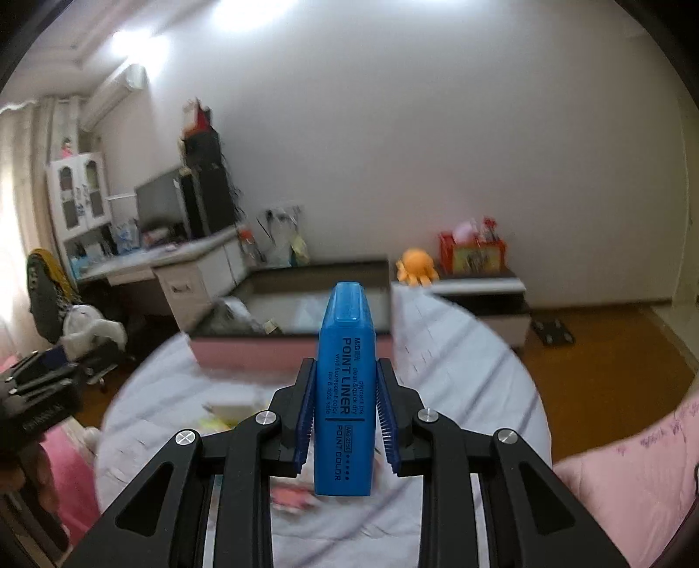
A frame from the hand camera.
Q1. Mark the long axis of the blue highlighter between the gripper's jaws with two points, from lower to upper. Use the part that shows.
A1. (345,496) and (345,281)

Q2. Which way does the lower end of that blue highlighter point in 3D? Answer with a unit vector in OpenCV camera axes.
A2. (0.01, 0.80, -0.60)

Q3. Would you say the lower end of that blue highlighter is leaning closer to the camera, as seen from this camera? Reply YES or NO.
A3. YES

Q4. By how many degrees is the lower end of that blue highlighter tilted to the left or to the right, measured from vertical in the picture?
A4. 0°

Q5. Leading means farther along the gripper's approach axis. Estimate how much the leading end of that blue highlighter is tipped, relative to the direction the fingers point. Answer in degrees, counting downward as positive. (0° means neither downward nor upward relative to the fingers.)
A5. -41

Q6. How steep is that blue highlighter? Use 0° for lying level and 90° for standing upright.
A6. 28°

